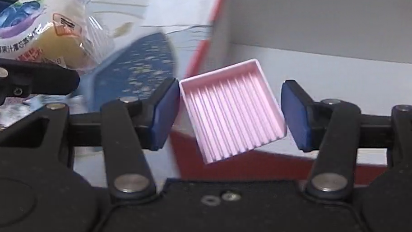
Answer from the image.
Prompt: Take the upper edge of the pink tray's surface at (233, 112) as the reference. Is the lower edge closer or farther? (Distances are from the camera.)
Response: Closer.

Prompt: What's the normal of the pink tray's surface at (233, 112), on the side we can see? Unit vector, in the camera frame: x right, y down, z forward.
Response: [-0.06, -0.29, -0.96]

